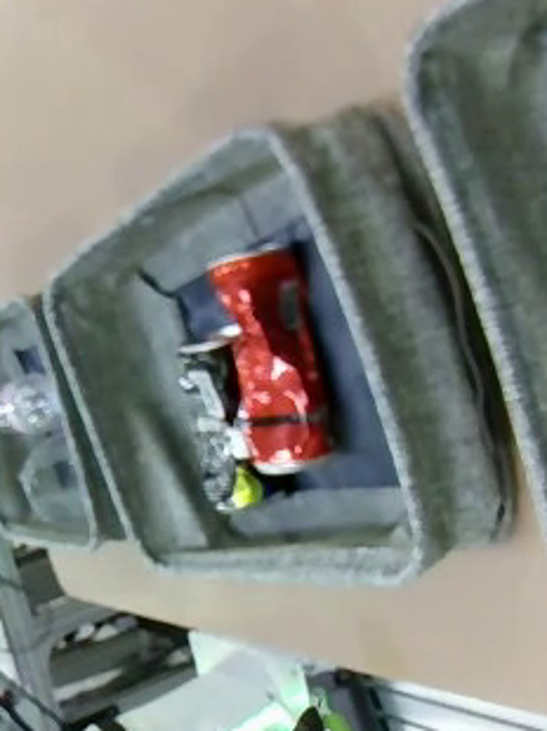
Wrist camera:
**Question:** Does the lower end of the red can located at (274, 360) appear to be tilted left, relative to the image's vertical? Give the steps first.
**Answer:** Ends: lower (291, 473); upper (254, 249)
Result: No.

